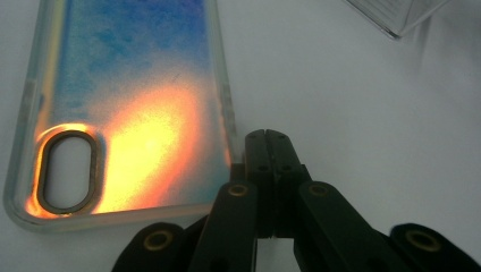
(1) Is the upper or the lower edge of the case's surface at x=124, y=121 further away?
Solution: the upper edge
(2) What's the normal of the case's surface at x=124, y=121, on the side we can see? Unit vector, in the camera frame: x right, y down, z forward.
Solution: (0.33, -0.34, -0.88)
